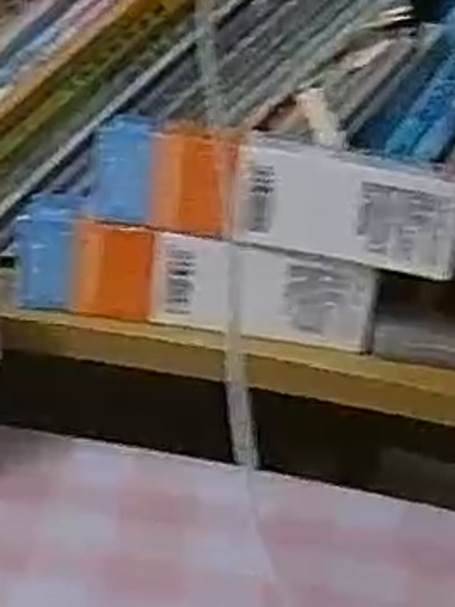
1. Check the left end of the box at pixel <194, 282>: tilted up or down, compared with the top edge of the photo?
Up
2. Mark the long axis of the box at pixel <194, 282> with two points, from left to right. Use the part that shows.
<13, 254> and <373, 316>
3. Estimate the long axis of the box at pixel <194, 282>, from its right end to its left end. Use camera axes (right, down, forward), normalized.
(-0.99, -0.17, -0.02)
